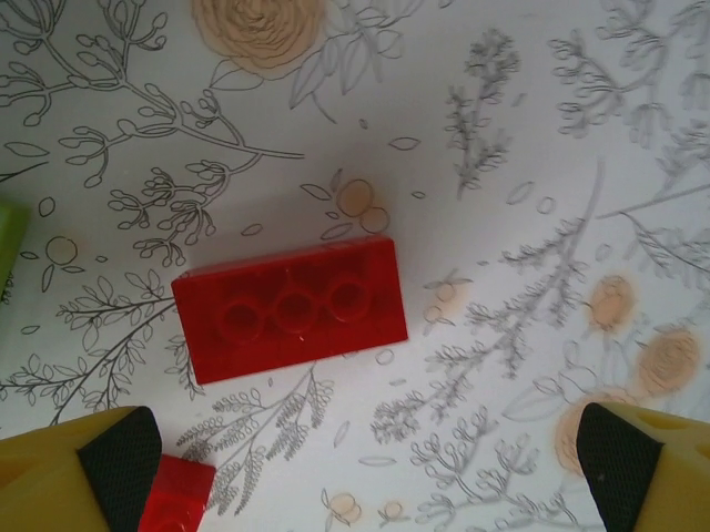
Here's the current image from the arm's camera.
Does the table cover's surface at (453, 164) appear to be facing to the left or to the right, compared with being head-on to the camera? right
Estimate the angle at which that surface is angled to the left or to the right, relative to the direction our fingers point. right by 9 deg
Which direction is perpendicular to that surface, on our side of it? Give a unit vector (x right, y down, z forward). [0.14, 0.18, -0.97]
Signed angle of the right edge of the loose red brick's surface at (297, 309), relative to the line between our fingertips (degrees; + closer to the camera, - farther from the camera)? -9
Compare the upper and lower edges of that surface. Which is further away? lower
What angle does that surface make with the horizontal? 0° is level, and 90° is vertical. 1 deg
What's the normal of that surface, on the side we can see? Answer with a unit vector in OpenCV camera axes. [0.13, 0.16, -0.98]
